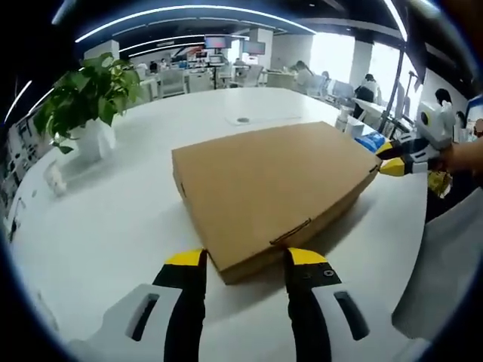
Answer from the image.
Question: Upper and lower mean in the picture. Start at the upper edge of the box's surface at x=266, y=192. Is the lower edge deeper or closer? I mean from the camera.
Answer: Closer.

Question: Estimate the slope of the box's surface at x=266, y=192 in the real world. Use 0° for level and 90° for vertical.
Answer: 2 degrees.

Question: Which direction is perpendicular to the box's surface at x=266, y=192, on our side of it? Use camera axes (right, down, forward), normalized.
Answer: [0.05, -0.72, -0.70]

